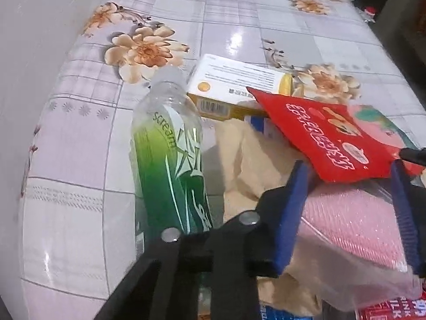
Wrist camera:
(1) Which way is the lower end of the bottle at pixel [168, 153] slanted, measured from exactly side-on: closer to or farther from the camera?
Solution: closer
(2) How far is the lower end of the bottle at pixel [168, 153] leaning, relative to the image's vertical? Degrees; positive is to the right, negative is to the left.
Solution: 5
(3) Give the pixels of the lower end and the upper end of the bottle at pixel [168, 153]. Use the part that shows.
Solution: [182, 240] and [167, 65]
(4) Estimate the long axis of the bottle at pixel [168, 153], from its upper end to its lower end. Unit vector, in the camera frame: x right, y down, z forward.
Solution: (0.16, 0.86, -0.48)
